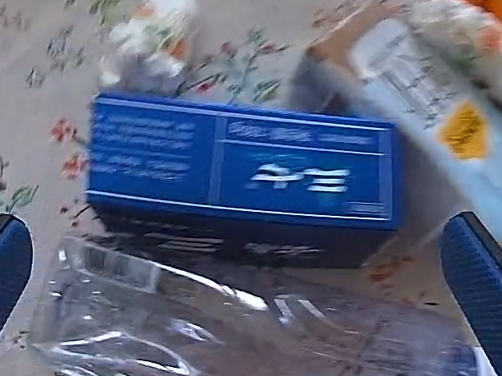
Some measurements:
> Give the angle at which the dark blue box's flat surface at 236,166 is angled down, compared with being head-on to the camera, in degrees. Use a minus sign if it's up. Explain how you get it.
Normal (right, down, forward): (0.07, -0.21, -0.98)
Result: -14
